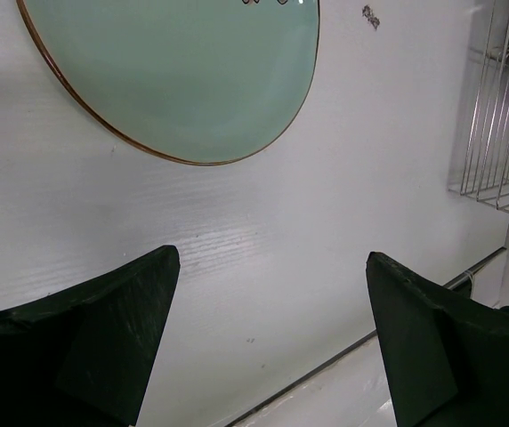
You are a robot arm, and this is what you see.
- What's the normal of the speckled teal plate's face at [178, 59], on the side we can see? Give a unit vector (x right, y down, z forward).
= [0.58, 0.21, -0.79]
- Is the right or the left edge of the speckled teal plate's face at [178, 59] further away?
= Right
